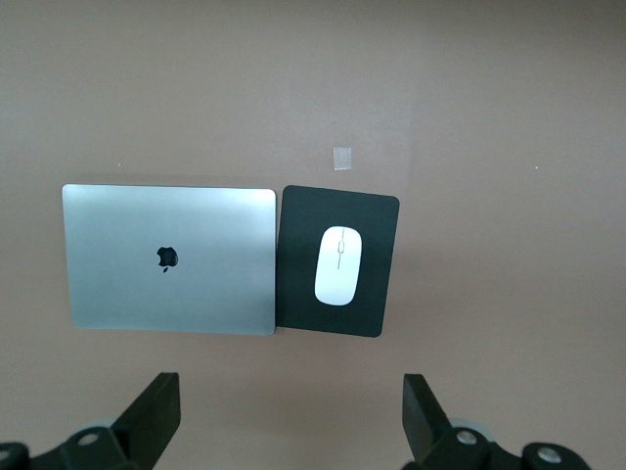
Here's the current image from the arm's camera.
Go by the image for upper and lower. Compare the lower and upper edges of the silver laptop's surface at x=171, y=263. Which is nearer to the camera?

upper

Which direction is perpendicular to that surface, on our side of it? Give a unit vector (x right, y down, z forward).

x=-0.05, y=0.16, z=-0.99

